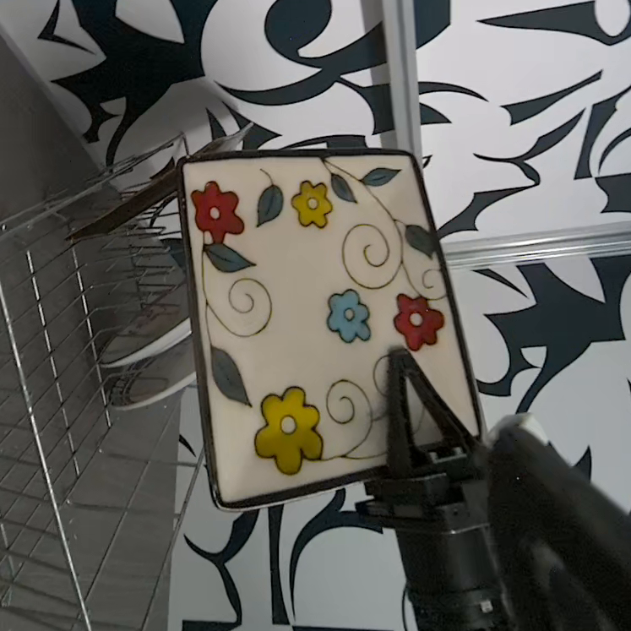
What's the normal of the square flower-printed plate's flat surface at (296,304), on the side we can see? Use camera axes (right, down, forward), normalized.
[0.49, -0.11, -0.87]
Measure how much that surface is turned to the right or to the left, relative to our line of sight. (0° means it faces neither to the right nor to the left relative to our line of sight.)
28° right
